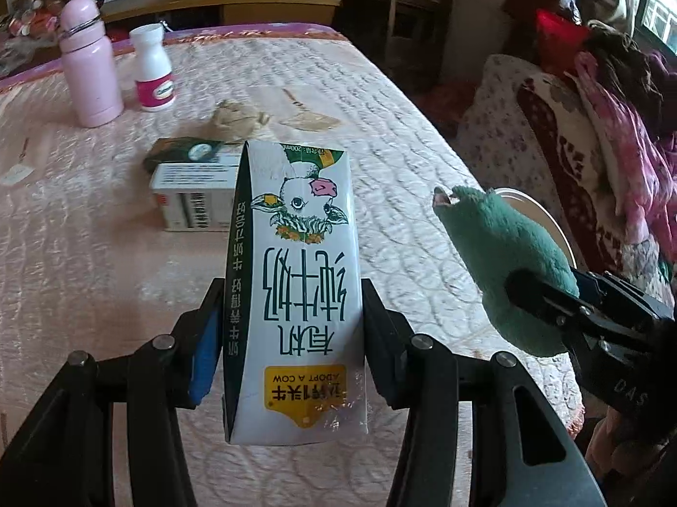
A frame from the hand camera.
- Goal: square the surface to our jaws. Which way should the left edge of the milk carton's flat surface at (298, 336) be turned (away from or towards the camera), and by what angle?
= Turn it 8° away from the camera
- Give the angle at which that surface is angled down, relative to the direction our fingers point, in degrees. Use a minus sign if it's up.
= -40
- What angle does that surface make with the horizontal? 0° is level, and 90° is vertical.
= 15°
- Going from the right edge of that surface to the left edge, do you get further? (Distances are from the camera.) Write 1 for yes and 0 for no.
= 0
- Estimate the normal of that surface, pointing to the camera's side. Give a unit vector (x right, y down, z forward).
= [0.31, -0.27, -0.91]
